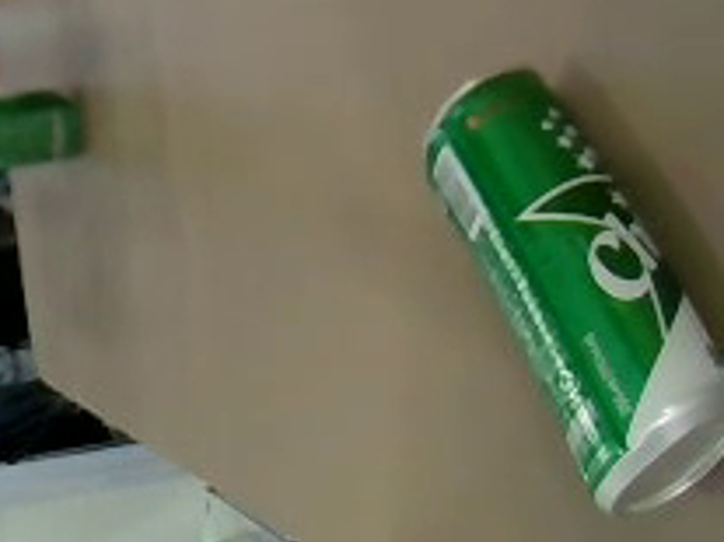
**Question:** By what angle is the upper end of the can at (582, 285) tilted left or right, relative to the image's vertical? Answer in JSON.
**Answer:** {"direction": "left", "degrees": 28}

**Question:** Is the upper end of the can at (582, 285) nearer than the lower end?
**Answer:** No

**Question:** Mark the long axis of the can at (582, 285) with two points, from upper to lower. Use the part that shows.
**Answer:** (467, 86) and (681, 493)

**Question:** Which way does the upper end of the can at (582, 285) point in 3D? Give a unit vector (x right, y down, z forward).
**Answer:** [-0.37, -0.76, 0.52]

